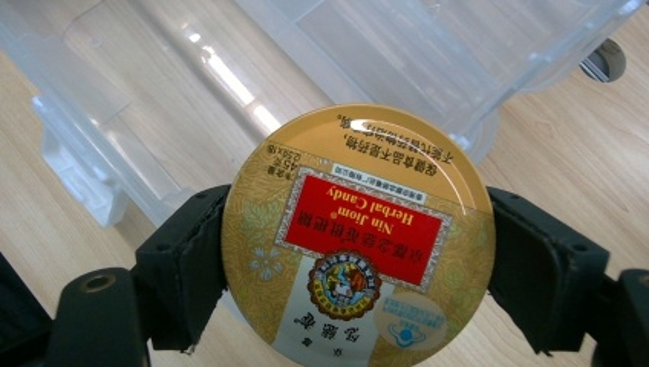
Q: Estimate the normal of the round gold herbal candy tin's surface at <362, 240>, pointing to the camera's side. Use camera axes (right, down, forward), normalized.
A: [-0.01, 0.04, -1.00]
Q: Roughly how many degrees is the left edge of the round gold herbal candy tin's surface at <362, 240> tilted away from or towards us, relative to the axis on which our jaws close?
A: 1 degree away from us
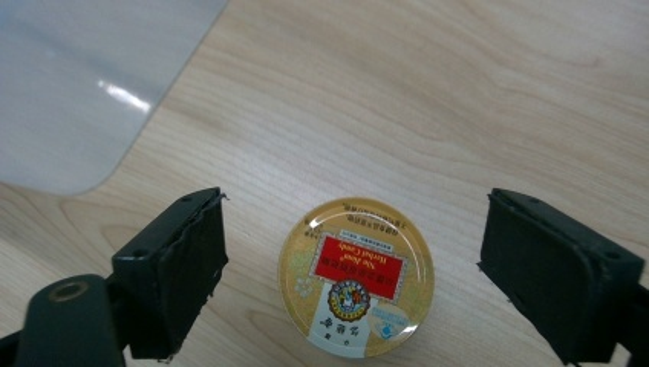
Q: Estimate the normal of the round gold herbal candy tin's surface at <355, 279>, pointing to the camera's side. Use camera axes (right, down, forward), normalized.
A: [-0.01, -0.23, -0.97]
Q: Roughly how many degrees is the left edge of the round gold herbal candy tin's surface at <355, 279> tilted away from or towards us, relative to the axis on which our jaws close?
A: 1 degree away from us
